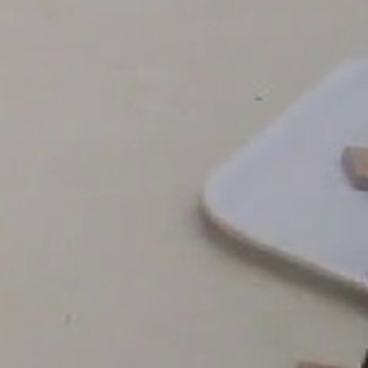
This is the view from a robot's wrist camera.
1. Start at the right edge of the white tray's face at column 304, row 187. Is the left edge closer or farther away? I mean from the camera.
closer
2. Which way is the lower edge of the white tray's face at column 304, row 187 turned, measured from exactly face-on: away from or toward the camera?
toward the camera
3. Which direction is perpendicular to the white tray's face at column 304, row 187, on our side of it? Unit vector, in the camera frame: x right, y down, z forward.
x=0.16, y=-0.84, z=-0.52
